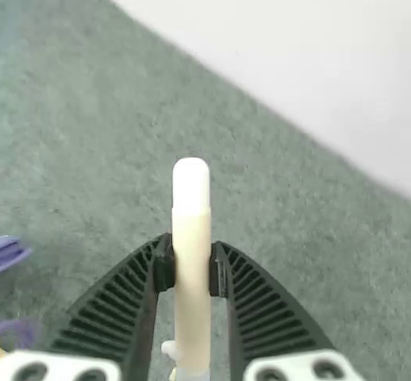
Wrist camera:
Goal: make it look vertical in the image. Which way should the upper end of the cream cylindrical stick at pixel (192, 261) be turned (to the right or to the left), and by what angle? 0 degrees
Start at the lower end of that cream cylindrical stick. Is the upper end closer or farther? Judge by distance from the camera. closer
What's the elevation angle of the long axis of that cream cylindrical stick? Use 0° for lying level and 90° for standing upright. 36 degrees
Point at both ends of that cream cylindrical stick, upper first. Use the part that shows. (192, 157) and (192, 379)
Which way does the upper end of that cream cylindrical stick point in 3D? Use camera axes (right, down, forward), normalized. [0.01, -0.96, -0.27]
